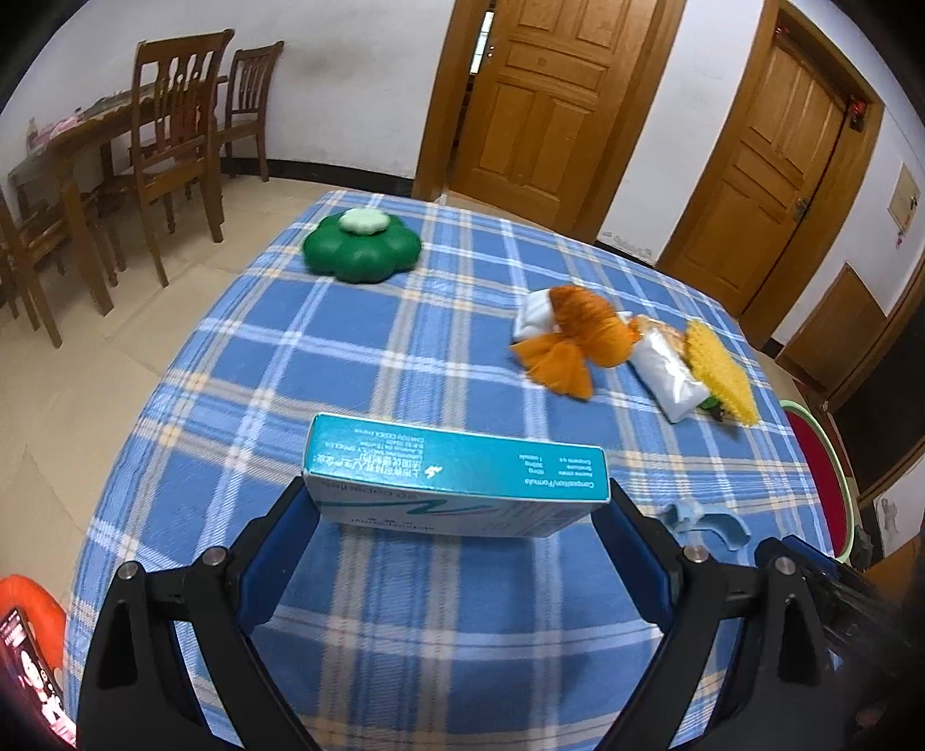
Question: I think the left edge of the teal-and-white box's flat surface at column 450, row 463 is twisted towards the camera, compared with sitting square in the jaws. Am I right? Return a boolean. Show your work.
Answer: Normal (right, down, forward): x=0.19, y=-0.52, z=-0.83
Line between the fingertips: x=1.00, y=0.01, z=0.03
Result: True

